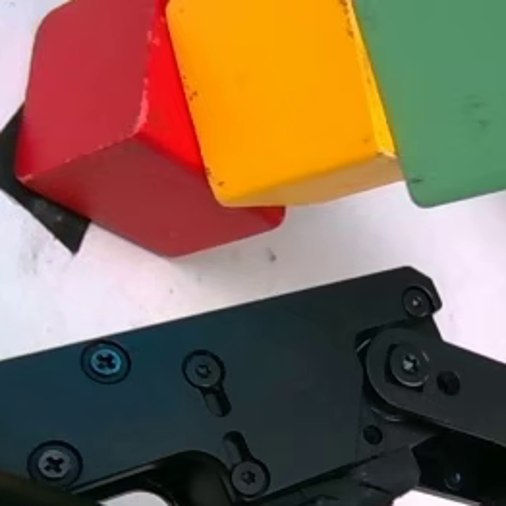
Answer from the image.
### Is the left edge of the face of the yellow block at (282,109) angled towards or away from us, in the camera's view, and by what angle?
36° away from us.

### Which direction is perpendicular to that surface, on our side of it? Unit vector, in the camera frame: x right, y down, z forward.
x=-0.62, y=0.19, z=-0.76

